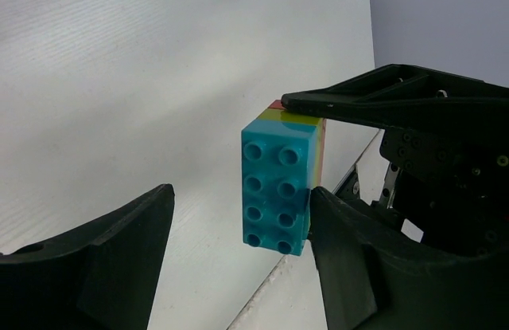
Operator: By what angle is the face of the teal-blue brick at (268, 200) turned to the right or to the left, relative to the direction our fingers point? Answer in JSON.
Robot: {"direction": "left", "degrees": 20}
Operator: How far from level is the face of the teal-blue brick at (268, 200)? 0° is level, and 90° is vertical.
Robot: 66 deg
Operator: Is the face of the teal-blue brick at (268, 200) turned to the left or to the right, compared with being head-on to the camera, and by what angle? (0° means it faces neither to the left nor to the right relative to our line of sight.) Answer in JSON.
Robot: {"direction": "left", "degrees": 18}
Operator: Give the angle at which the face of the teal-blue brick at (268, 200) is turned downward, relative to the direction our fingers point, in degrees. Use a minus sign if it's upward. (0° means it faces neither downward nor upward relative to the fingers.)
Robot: -28
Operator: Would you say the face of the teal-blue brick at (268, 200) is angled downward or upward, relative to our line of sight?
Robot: down
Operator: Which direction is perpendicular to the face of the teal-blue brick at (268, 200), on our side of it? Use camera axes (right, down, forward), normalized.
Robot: x=-0.31, y=0.39, z=-0.87
